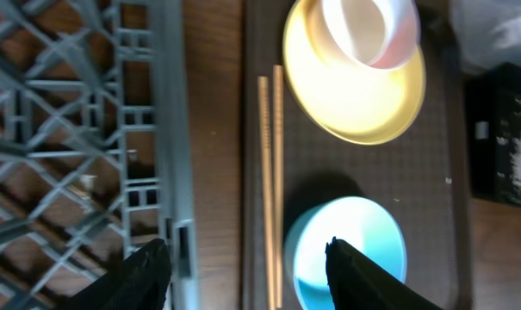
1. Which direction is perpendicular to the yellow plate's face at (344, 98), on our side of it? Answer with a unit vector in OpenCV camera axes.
(0.37, -0.07, -0.93)
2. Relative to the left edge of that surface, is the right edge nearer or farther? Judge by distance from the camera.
Farther.
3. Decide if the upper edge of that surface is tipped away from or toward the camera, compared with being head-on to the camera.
Away.
